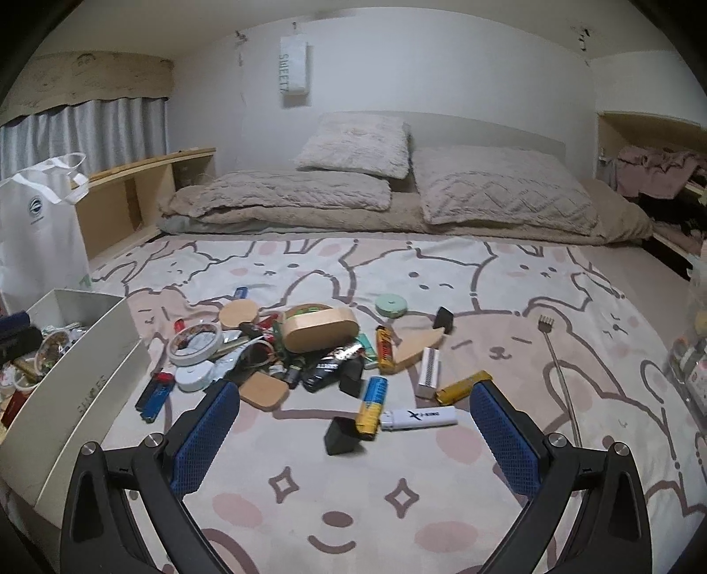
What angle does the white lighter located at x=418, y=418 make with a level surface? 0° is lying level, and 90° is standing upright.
1°
